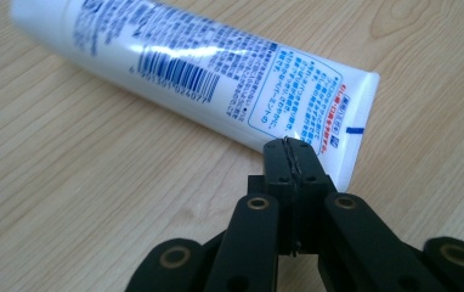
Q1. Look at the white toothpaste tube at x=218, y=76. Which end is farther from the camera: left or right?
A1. Left

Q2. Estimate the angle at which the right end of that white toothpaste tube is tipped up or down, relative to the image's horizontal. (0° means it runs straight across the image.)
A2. Down by 18°

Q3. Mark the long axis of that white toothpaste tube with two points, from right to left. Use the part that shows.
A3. x=374, y=125 and x=11, y=10

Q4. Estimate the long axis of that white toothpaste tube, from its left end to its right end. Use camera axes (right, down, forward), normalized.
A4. (0.95, 0.30, -0.09)

